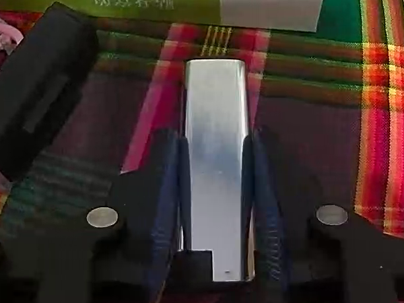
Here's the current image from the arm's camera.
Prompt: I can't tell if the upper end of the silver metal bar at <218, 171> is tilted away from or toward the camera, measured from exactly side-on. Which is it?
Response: away

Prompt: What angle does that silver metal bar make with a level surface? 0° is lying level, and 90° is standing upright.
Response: 4 degrees

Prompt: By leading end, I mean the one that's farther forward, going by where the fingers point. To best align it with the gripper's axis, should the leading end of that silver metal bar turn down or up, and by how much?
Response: turn it 41 degrees down

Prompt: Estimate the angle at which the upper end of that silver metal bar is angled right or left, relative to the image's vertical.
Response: 2 degrees left

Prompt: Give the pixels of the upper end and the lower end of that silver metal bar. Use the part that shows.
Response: <213, 58> and <222, 283>

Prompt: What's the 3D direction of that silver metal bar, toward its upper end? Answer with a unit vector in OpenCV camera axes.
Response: [-0.02, -0.95, 0.32]

